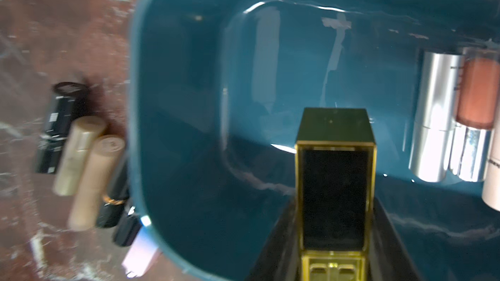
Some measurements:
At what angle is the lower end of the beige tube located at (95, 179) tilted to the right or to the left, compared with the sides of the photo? 21 degrees left
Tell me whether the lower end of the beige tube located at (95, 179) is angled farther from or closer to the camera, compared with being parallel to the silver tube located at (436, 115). farther
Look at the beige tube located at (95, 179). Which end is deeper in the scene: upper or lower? lower
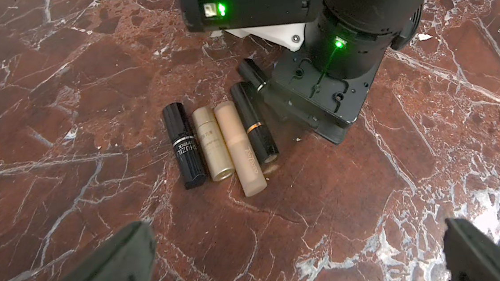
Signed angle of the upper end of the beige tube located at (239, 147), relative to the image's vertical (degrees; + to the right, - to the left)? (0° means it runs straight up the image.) -21
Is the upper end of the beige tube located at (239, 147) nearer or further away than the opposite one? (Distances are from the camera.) further away
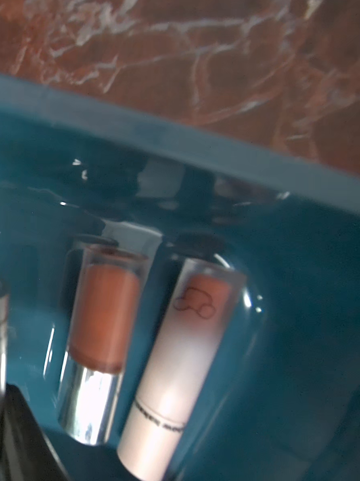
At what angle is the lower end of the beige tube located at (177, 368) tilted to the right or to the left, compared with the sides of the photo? 21 degrees left
